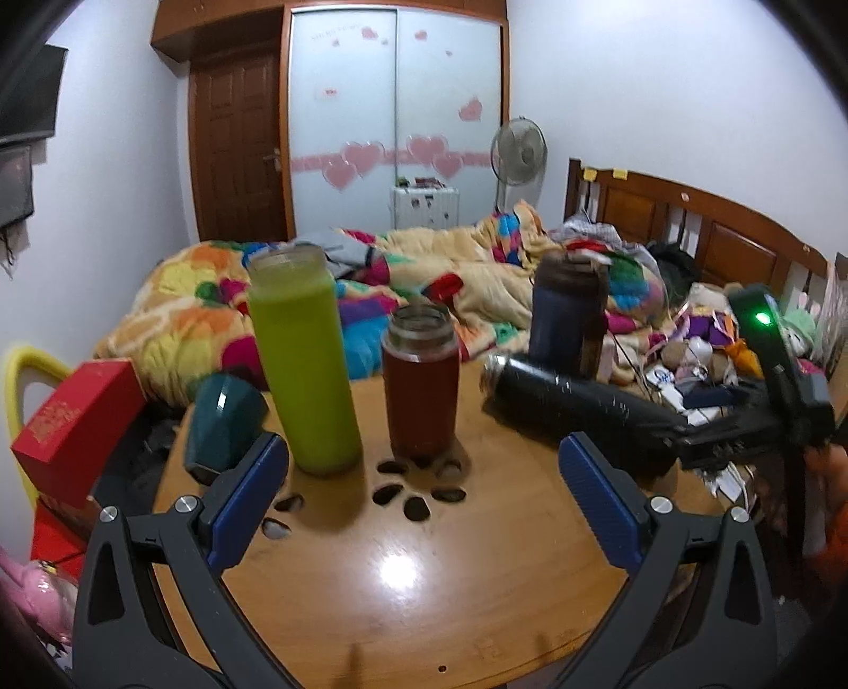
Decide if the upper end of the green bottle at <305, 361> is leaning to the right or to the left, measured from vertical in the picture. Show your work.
Ends: upper <289, 247>; lower <330, 473>
Result: to the left
